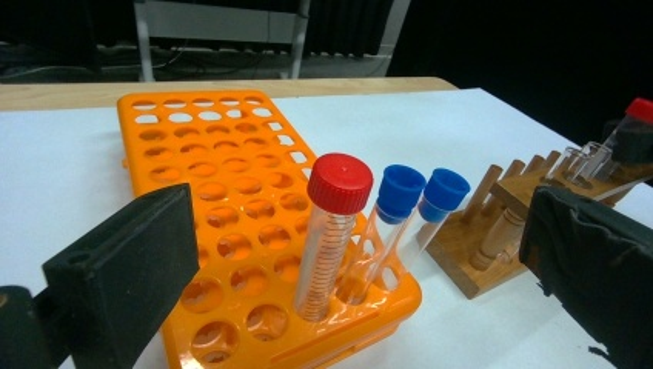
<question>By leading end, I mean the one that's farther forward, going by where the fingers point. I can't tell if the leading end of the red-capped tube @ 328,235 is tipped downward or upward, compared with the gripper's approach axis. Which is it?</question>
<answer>Down</answer>
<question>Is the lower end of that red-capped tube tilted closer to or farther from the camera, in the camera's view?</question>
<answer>Farther</answer>
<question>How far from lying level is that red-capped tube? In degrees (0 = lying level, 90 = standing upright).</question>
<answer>87 degrees</answer>
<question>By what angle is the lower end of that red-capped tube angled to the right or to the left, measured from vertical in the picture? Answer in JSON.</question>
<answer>{"direction": "left", "degrees": 14}</answer>
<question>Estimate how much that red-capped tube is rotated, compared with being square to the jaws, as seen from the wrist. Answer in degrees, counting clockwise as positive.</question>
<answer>10</answer>
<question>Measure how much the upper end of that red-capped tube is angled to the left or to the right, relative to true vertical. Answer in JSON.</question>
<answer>{"direction": "left", "degrees": 3}</answer>
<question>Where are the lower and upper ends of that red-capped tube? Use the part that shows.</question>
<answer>306,320 and 348,155</answer>
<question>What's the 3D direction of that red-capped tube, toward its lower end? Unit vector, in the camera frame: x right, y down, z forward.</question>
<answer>(-0.17, 0.77, 0.61)</answer>
